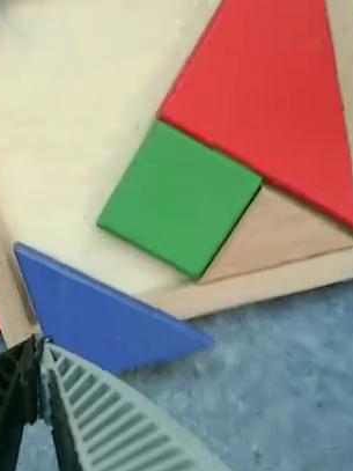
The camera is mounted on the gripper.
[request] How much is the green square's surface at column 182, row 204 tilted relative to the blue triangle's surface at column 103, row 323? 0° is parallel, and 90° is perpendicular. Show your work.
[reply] Normal (right, down, forward): (0.15, 0.16, -0.98)
Other normal: (0.15, 0.16, -0.98)
Result: 0 deg.
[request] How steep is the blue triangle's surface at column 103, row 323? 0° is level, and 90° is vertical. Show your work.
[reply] Normal (right, down, forward): (0.15, 0.16, -0.98)
Up: (0.17, 0.18, -0.97)
Result: 2 deg.
